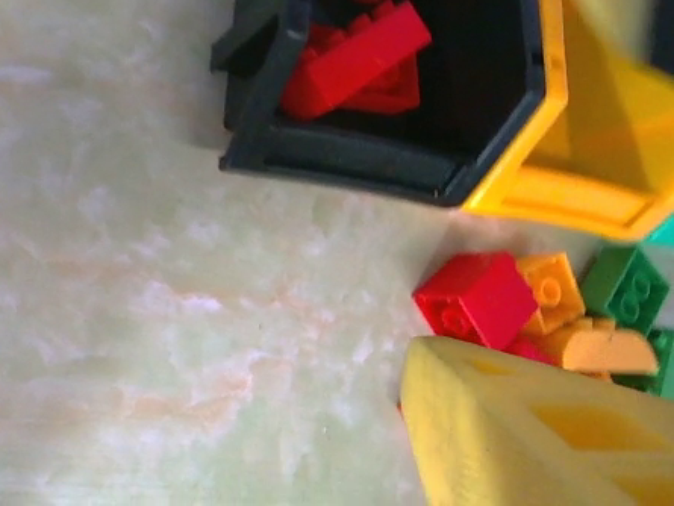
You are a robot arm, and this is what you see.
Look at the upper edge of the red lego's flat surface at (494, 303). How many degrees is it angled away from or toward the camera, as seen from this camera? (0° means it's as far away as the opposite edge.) 2° away from the camera.
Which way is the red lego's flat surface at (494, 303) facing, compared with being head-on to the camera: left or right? Right.
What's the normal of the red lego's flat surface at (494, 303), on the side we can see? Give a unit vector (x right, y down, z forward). x=0.56, y=-0.06, z=-0.82
